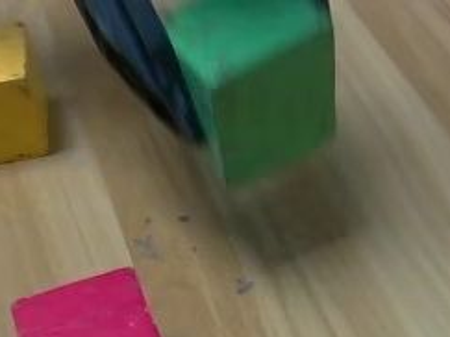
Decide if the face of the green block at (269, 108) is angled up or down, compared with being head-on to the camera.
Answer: Down.
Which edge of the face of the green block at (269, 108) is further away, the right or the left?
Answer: The right edge.
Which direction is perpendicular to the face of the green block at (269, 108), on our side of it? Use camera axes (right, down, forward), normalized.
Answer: [0.48, 0.43, -0.76]
